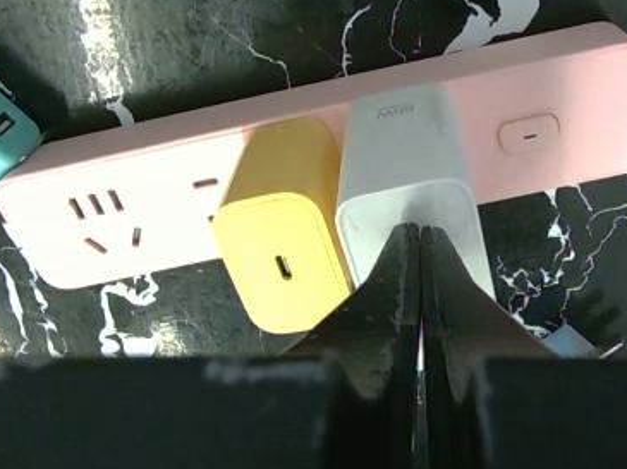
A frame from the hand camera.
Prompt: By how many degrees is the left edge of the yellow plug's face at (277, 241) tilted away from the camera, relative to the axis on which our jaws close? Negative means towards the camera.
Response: -2

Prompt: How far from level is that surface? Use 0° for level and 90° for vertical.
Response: 2 degrees

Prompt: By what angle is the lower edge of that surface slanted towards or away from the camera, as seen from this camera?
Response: 37 degrees away

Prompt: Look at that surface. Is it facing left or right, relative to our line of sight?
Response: Left

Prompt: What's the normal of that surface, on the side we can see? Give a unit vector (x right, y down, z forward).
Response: x=-0.10, y=0.59, z=-0.80

